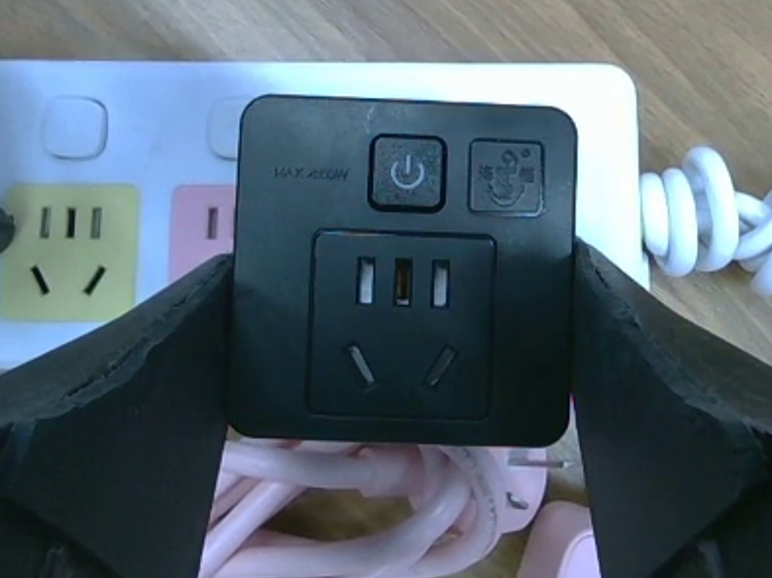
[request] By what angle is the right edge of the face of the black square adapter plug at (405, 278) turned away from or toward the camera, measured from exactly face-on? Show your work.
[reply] Normal (right, down, forward): (-0.02, 0.02, -1.00)
Result: 0°
